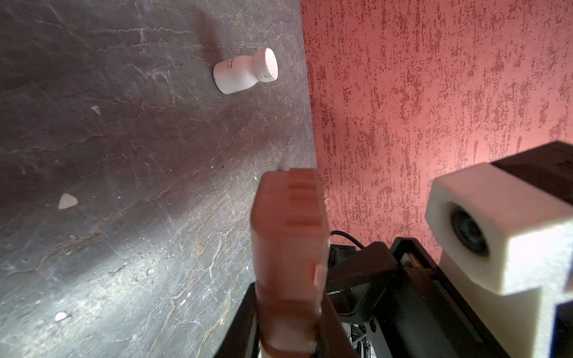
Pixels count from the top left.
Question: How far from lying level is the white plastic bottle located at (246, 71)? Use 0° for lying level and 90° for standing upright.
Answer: 88 degrees.

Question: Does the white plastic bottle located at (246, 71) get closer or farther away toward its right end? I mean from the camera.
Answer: Closer.

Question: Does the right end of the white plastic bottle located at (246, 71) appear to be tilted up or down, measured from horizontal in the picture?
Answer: Up.

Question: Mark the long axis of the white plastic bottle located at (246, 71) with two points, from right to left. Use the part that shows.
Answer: (276, 62) and (215, 81)

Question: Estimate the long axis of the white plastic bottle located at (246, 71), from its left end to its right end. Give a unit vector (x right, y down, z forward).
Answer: x=0.93, y=-0.06, z=-0.37

